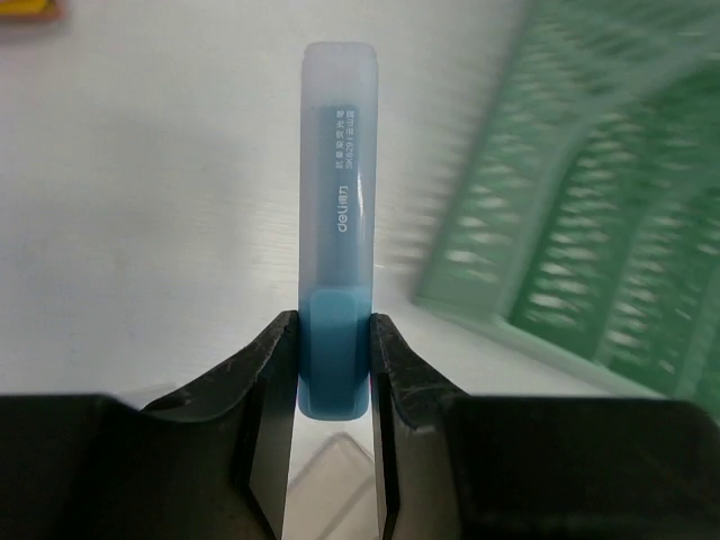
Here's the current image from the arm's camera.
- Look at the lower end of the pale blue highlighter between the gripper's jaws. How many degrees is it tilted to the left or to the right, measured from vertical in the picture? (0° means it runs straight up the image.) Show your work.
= Ends: lower [331, 421]; upper [340, 42]
Result: 1° left
